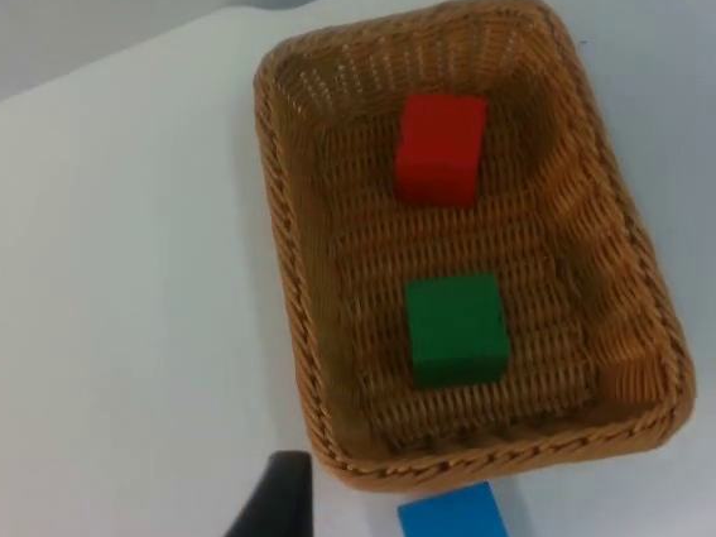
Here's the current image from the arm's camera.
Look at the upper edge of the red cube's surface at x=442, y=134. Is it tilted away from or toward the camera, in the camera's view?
away from the camera

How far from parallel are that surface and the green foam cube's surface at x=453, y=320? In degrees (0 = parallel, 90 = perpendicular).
3 degrees

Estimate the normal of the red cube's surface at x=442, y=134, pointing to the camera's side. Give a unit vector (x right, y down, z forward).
[-0.09, -0.40, -0.91]

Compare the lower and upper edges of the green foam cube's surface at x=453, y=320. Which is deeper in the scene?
the upper edge

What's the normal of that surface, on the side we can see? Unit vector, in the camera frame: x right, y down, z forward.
[-0.09, -0.44, -0.89]

